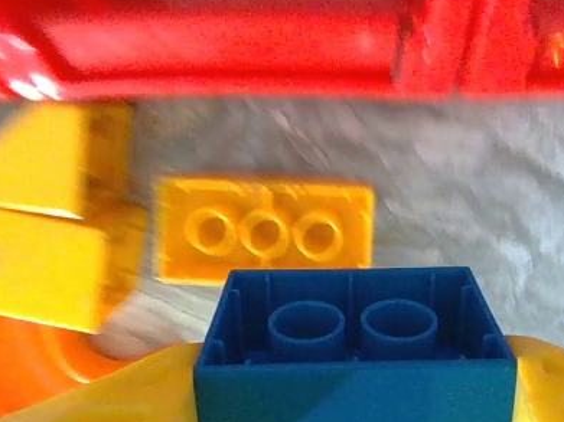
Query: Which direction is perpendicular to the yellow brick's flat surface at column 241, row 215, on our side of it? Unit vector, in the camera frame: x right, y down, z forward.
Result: x=-0.13, y=0.21, z=-0.97
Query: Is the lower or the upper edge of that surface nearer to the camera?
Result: upper
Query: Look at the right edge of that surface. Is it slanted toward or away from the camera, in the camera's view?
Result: toward
